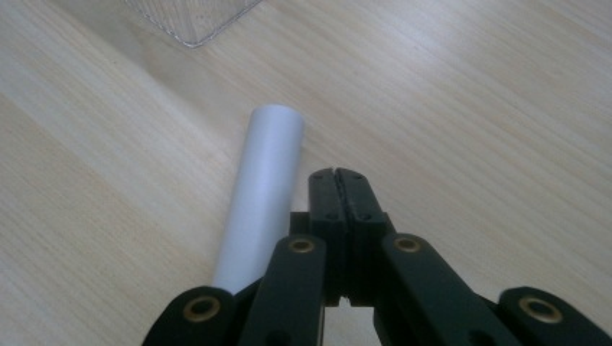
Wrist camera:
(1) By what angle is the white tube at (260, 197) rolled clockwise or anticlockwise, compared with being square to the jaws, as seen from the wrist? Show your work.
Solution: Ends: upper (283, 106); lower (235, 293)
Axis, lower to upper (right, down, forward): [0.19, -0.92, 0.35]
Fingers: [-0.01, -0.29, 0.96]
Result: 14° clockwise
